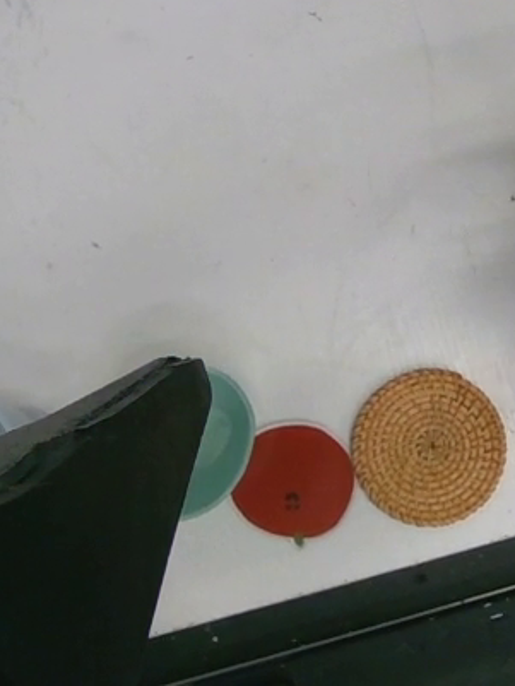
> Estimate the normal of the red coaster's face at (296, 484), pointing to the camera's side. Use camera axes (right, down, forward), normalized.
x=-0.18, y=-0.08, z=-0.98
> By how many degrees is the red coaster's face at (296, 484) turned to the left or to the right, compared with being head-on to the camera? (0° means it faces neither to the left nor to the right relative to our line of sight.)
to the left by 7°
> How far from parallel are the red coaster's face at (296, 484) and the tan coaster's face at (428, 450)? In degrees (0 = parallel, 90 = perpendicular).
1°
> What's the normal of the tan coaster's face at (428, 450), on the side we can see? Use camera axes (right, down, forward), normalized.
x=-0.16, y=-0.08, z=-0.98
